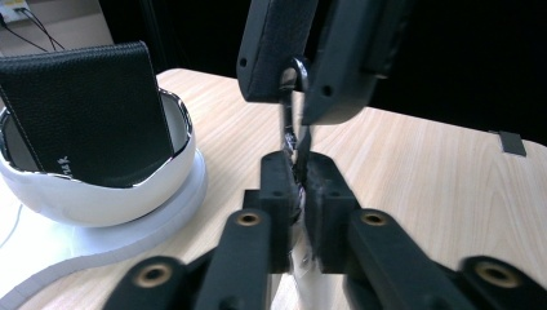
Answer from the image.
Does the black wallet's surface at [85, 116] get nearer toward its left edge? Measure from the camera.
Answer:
Yes.
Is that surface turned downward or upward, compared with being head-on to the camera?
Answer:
Down.
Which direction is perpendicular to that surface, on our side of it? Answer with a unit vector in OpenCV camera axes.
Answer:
(0.73, 0.28, -0.62)
